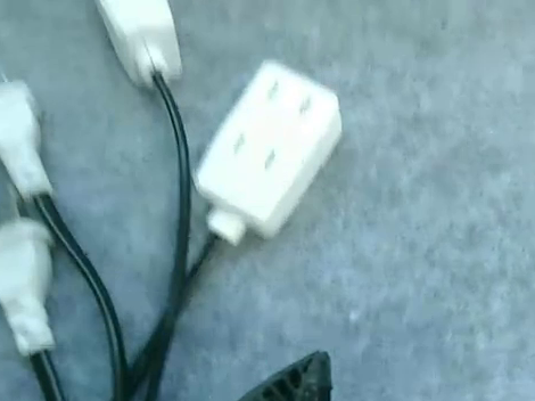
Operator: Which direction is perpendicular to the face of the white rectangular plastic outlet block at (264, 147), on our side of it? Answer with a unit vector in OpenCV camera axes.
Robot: (-0.20, -0.33, -0.92)
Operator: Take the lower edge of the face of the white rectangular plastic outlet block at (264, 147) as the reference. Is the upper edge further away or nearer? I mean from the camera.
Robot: further away
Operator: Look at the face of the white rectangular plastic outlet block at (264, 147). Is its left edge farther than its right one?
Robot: yes
